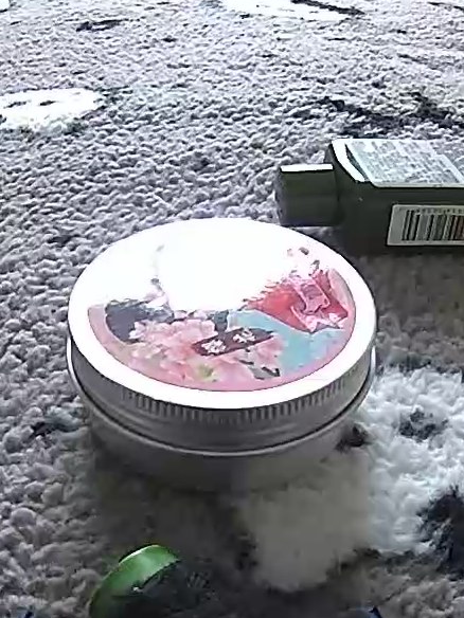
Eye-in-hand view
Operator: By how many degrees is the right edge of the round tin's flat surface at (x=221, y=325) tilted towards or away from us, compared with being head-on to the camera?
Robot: 2 degrees away
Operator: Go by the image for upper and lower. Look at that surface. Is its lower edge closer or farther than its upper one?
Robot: closer
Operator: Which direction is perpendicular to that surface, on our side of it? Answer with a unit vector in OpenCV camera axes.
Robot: [0.04, -0.76, -0.65]
